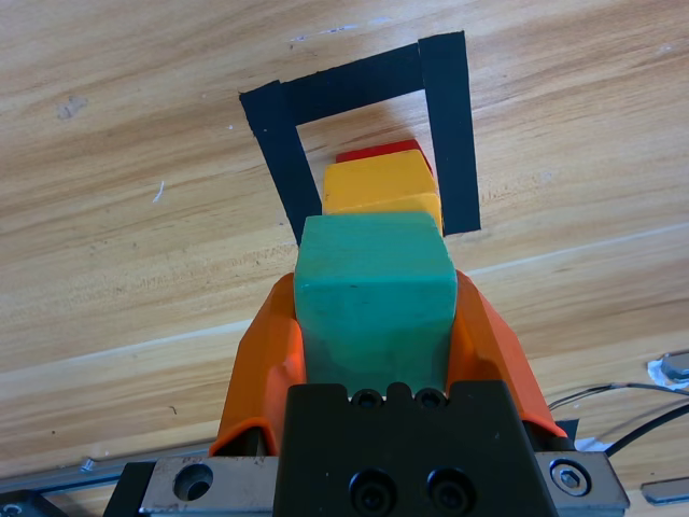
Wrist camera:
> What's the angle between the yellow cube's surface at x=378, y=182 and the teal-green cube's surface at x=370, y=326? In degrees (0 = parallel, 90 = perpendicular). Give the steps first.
Normal (right, down, forward): [-0.19, -0.81, -0.55]
Other normal: [-0.02, 0.50, -0.87]
Result: 86 degrees
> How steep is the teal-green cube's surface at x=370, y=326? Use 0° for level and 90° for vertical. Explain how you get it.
Normal (right, down, forward): [-0.02, 0.50, -0.87]
Up: [0.03, 0.56, -0.83]
Result: 5 degrees
